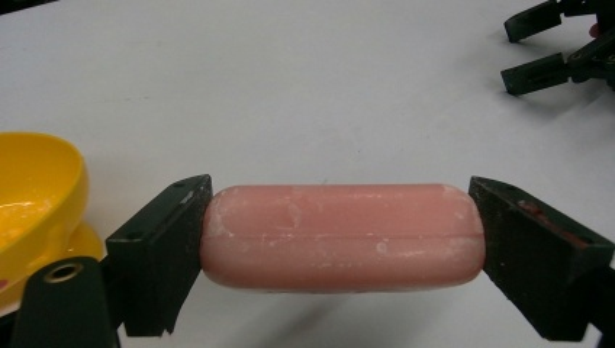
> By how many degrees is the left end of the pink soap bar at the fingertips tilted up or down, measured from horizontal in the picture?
1° down.
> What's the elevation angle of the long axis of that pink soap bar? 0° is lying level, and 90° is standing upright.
3°.
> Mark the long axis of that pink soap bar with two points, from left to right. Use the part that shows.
201,241 and 483,235
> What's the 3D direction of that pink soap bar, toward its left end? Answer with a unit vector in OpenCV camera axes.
[-1.00, 0.02, 0.00]
